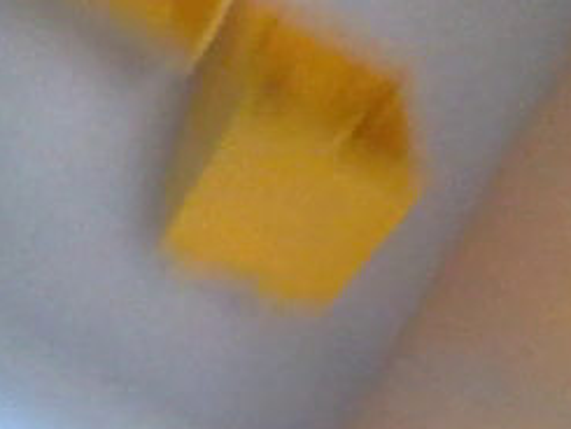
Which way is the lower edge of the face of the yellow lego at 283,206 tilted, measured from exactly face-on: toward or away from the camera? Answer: away from the camera
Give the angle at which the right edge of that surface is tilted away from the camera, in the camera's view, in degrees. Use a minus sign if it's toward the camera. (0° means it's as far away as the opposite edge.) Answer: 5
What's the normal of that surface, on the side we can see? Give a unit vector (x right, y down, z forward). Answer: [0.08, 0.52, -0.85]
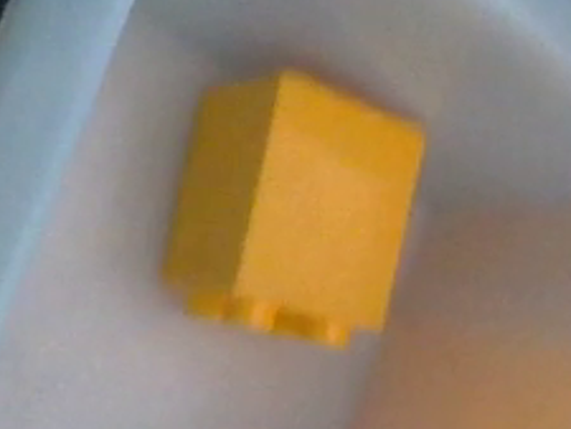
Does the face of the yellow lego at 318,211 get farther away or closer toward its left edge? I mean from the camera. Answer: closer
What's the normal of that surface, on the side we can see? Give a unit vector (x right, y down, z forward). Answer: [0.47, -0.01, -0.88]
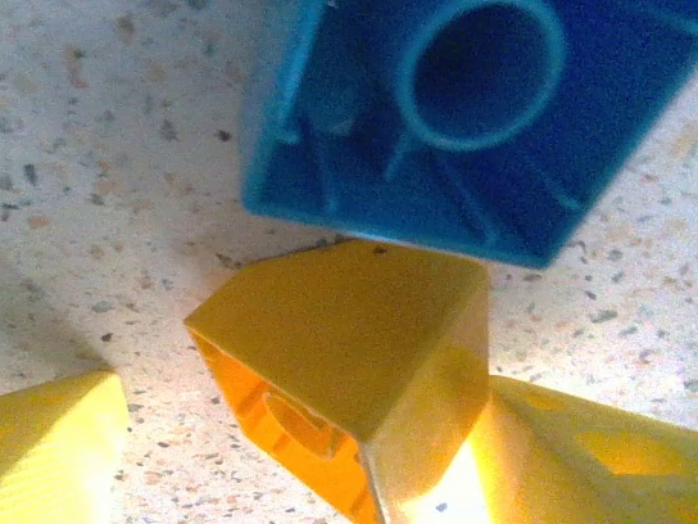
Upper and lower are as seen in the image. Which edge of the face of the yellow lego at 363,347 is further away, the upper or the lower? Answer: the upper edge
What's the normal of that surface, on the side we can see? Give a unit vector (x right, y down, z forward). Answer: [-0.11, -0.63, -0.77]
